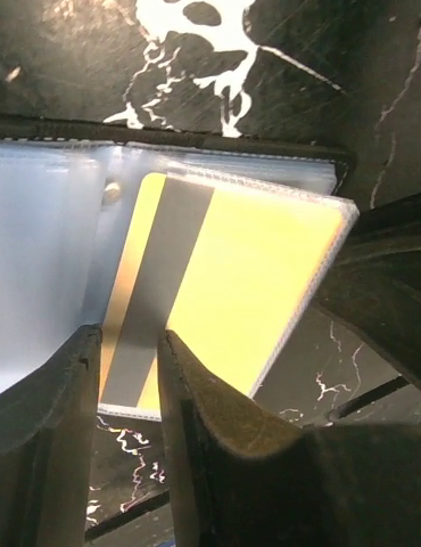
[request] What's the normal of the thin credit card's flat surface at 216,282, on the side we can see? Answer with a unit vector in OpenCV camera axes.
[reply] (0.20, 0.58, -0.79)
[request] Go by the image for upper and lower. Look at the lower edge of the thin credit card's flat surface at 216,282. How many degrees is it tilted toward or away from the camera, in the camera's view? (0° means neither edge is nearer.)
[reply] Away from the camera by 37 deg
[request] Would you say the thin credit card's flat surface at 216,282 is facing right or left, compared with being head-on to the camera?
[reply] Right
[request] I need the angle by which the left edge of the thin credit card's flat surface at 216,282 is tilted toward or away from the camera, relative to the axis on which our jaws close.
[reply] Toward the camera by 4 deg
